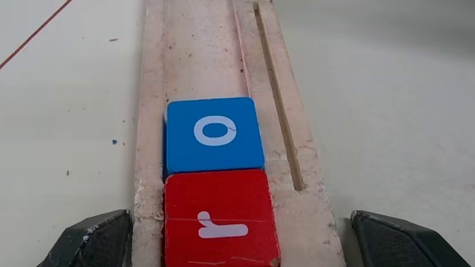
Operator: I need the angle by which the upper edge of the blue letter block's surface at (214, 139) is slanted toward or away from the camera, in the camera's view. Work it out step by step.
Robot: Normal (right, down, forward): [0.04, -0.67, -0.74]
Result: 41° away from the camera.
